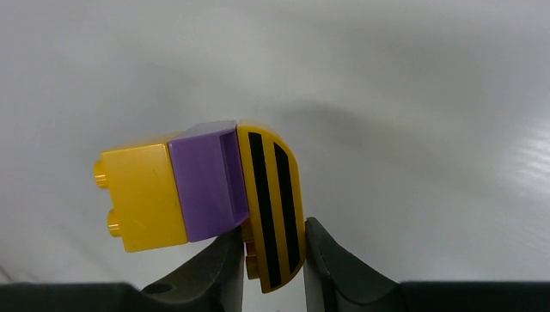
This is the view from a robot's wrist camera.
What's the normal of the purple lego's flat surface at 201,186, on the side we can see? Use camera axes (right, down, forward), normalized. (0.38, 0.07, -0.92)
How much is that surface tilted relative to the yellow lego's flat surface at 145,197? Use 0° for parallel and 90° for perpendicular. 19 degrees
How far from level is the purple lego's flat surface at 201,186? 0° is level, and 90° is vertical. 55 degrees
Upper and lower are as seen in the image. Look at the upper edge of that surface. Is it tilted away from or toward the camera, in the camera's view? toward
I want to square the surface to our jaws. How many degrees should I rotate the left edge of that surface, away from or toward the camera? turn it 23 degrees away from the camera
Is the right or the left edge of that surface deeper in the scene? right
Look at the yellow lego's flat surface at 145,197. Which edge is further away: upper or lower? lower
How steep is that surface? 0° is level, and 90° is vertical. 36 degrees
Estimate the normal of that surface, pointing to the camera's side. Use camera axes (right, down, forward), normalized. (0.07, 0.15, -0.99)
